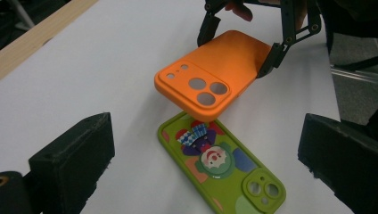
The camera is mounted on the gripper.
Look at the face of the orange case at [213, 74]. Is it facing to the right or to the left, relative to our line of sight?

right

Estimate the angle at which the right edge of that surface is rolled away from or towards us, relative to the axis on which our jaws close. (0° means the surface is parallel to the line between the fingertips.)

6° away

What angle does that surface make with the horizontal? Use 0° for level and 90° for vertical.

6°

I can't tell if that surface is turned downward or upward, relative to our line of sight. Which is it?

up

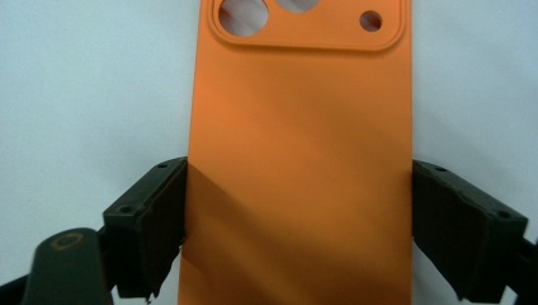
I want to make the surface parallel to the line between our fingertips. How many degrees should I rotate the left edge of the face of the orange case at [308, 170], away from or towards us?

turn it 2° towards us

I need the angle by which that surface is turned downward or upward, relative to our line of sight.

0°

